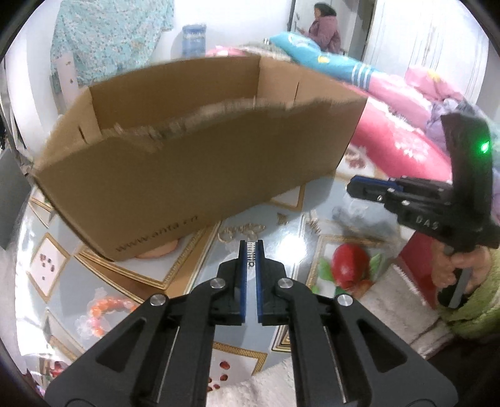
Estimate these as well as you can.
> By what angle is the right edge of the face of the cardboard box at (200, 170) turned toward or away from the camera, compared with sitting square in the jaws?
away by 31 deg
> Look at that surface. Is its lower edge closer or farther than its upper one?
farther
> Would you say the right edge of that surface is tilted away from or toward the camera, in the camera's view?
away
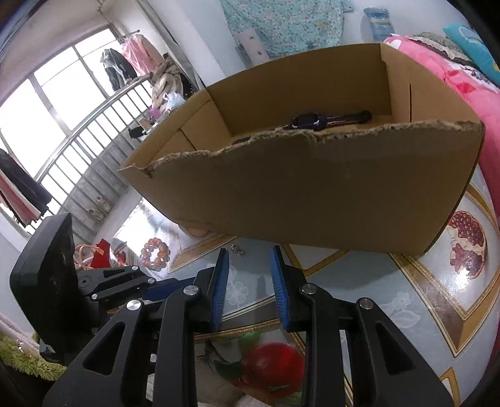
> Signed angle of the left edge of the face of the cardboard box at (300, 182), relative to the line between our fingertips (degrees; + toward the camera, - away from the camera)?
-20
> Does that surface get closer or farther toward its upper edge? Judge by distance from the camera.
closer
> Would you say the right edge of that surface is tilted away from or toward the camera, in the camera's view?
toward
